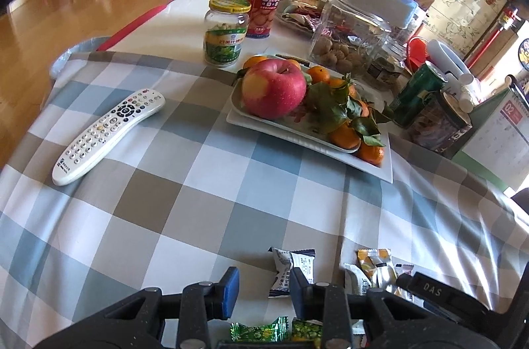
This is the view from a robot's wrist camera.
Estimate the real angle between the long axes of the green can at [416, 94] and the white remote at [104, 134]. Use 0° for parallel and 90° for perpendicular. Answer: 88 degrees
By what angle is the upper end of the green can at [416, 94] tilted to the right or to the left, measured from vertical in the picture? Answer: to the right by 37 degrees
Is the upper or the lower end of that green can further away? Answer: the lower end
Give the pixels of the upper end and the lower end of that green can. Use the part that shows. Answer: [436, 66] and [394, 122]
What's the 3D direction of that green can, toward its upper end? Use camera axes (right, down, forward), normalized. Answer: x=0.22, y=-0.59, z=-0.78
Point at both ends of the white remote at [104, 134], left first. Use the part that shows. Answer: [55, 185] and [159, 90]
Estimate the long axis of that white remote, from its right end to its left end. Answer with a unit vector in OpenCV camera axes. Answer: x=-0.49, y=0.65, z=-0.58
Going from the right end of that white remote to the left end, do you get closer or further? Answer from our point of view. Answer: closer
